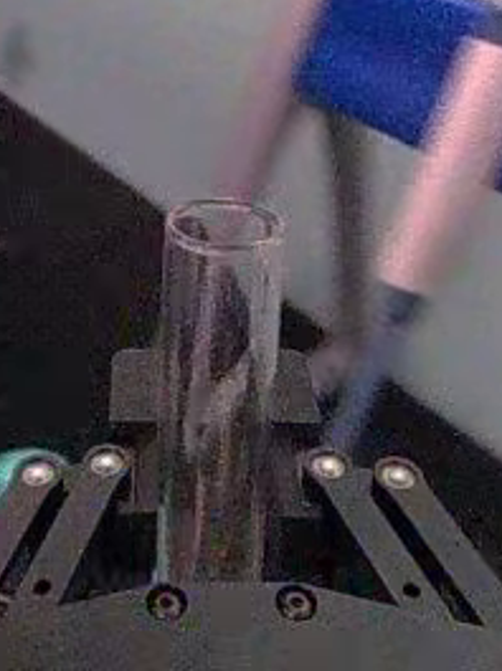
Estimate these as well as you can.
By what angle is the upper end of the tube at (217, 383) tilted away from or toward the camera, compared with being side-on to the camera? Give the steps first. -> Ends: upper (222, 202); lower (211, 583)
Axis, lower to upper (right, down, forward): (0.04, -0.92, -0.39)
Result: 27 deg toward the camera
